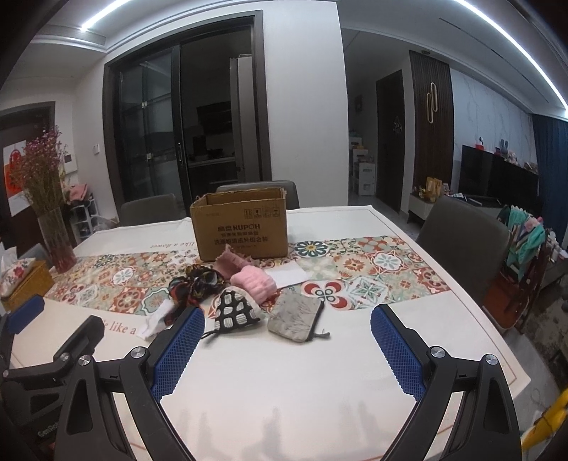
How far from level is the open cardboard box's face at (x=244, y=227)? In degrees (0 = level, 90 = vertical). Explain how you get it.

Normal (right, down, forward): (0.03, 0.40, -0.92)
Up: (-0.06, -0.91, -0.41)
Result: 89°.

